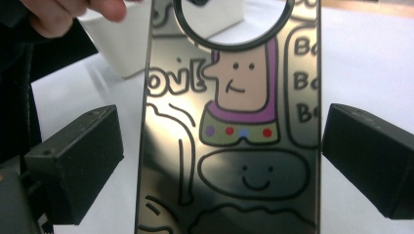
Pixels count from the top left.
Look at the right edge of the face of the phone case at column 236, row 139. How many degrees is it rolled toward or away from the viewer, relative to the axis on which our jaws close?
toward by 7°
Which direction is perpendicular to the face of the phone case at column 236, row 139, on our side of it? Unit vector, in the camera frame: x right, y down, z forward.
x=-0.11, y=-0.13, z=-0.99
